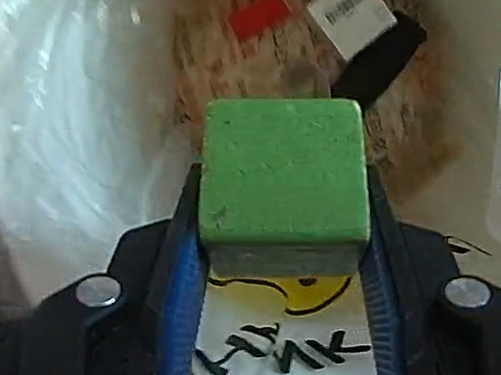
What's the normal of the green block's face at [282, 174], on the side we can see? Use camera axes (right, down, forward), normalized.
x=-0.05, y=-0.36, z=-0.93
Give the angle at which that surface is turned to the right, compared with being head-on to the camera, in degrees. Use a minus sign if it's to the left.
0
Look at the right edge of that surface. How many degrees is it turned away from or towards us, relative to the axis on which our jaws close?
0 degrees
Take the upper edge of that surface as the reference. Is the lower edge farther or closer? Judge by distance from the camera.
closer
